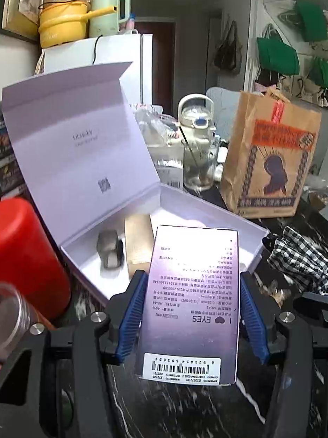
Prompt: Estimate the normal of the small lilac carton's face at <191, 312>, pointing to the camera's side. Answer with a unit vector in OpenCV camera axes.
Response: [-0.09, -0.55, -0.83]

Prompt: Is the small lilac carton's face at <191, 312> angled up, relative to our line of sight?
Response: yes

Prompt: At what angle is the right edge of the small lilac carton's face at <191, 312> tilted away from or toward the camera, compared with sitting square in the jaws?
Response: 0°

